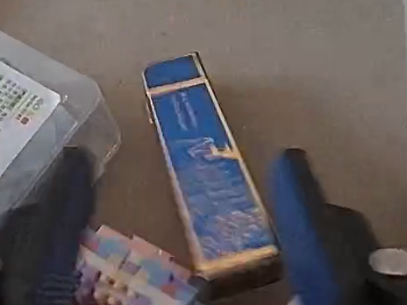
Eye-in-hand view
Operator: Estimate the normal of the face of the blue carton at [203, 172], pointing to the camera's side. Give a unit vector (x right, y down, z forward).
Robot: x=-0.01, y=-0.54, z=-0.84
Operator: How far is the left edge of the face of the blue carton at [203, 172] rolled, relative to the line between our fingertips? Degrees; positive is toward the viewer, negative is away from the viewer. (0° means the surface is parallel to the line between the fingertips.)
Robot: -3
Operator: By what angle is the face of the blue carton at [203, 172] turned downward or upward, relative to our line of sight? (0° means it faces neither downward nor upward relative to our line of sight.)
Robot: 31 degrees up
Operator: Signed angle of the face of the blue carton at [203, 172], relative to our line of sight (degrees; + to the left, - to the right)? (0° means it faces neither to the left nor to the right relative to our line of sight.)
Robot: 0
